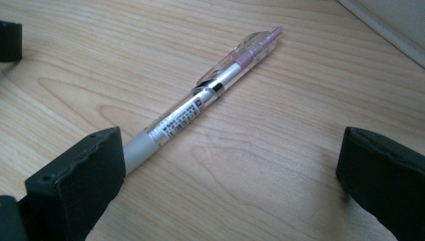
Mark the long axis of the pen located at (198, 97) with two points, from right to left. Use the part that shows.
(278, 25) and (120, 168)
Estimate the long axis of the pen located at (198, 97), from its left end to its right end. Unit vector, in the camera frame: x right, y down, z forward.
x=0.70, y=-0.67, z=0.26
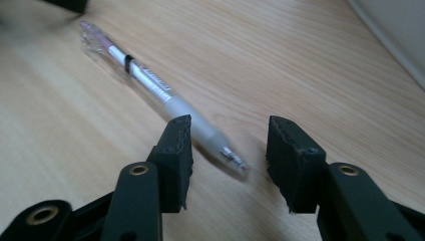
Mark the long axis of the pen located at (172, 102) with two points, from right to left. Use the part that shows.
(248, 170) and (81, 21)
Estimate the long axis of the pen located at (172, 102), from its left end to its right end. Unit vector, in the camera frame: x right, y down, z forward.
x=0.72, y=0.62, z=-0.32
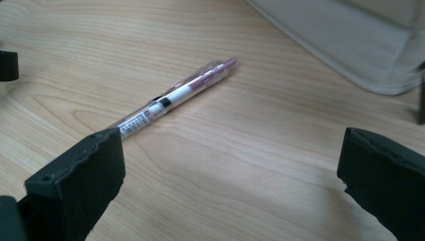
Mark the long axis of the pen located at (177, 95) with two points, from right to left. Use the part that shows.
(235, 59) and (117, 133)
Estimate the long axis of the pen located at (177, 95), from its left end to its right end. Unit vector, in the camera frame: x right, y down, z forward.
x=0.81, y=-0.55, z=0.19
